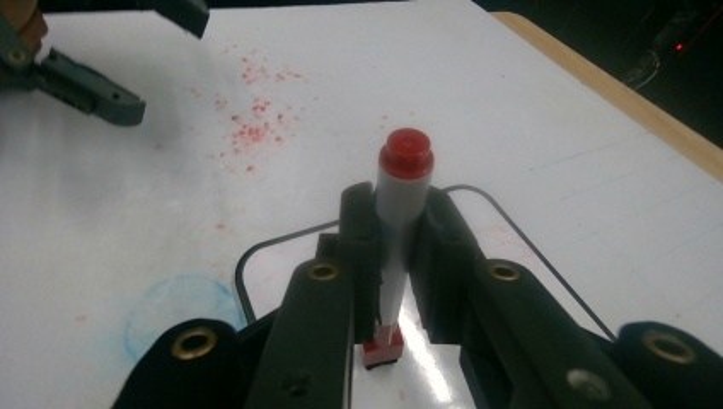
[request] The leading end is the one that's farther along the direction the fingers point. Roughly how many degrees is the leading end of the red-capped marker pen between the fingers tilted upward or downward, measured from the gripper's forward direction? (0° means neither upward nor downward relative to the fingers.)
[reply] Downward by 70 deg.
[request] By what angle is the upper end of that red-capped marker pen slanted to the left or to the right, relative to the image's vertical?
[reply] To the right by 6 deg.
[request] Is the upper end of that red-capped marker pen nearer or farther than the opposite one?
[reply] Nearer.
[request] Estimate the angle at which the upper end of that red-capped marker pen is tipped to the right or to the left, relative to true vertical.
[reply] To the left by 12 deg.
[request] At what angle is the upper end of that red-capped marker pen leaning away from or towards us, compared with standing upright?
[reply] Away from us by 7 deg.
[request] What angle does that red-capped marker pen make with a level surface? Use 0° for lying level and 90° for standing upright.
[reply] 76 deg.
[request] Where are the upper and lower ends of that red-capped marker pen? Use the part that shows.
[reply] <410, 128> and <383, 369>
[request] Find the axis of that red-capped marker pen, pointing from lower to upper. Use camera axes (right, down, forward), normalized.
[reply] [0.02, -0.78, -0.62]
